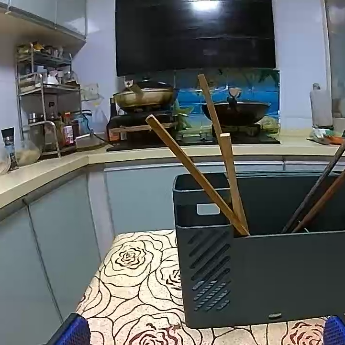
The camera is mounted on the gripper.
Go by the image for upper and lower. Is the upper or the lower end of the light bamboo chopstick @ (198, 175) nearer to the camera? The upper end.
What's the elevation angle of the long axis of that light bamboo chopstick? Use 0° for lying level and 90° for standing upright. 53 deg.
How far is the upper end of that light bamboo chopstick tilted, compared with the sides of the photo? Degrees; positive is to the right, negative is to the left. -40
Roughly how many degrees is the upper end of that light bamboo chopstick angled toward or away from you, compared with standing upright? Toward me by 20 deg.
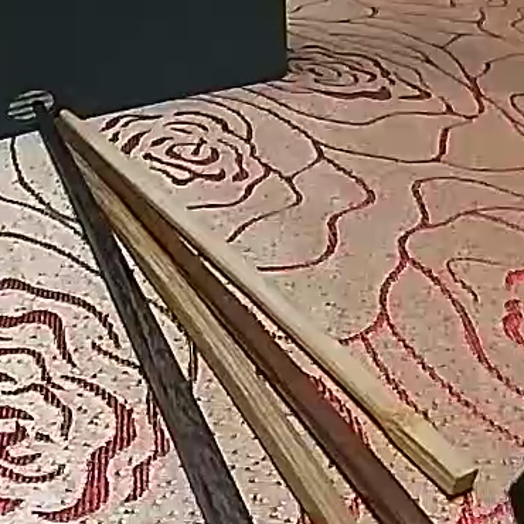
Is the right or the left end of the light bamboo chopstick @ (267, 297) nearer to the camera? The right end.
